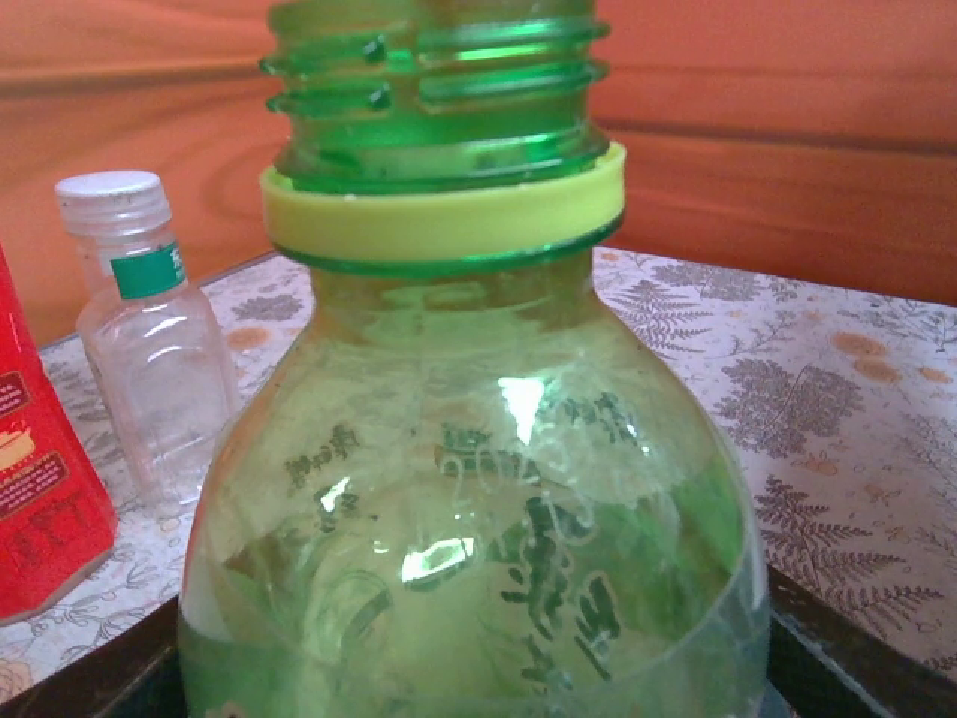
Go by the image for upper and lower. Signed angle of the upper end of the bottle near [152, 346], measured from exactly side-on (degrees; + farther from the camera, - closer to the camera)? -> -21
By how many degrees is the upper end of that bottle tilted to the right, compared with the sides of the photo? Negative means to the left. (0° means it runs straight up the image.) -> -13
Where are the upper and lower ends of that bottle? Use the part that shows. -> [112, 171] and [191, 510]
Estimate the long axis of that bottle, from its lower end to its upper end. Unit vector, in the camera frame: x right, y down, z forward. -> x=0.01, y=-0.92, z=-0.40
